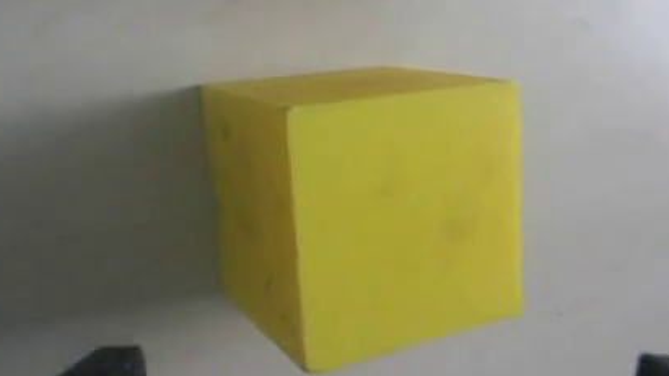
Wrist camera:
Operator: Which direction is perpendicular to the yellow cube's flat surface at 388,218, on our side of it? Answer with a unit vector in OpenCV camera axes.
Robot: (0.44, 0.18, -0.88)
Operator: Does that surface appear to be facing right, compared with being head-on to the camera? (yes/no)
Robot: Yes.
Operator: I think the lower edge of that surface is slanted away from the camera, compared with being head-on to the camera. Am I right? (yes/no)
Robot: Yes.
